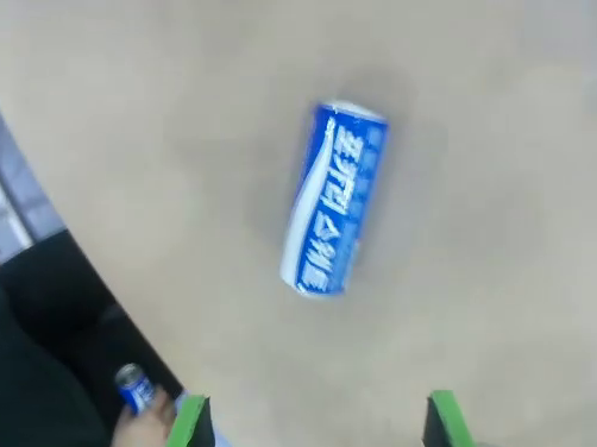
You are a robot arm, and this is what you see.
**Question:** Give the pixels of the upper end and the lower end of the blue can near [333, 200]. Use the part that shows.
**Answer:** [355, 103] and [310, 297]

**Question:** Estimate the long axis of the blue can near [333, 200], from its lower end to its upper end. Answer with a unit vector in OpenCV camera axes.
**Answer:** x=0.20, y=-0.94, z=-0.28

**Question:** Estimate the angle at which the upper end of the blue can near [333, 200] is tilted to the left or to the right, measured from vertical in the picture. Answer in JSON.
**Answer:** {"direction": "right", "degrees": 13}

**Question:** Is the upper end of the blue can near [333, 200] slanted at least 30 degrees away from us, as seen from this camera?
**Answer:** no

